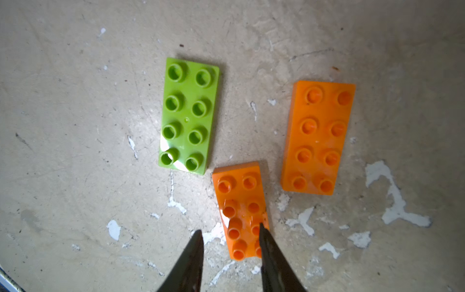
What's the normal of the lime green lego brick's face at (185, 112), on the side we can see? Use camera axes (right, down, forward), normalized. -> x=-0.04, y=0.22, z=-0.97
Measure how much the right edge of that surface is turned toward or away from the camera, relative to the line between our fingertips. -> toward the camera by 3°
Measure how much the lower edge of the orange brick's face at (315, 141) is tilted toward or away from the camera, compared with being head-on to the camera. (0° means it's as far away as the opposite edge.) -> away from the camera by 12°
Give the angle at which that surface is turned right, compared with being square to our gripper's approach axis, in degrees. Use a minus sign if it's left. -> -8
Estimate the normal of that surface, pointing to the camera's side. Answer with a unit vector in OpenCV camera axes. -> x=-0.12, y=0.22, z=-0.97
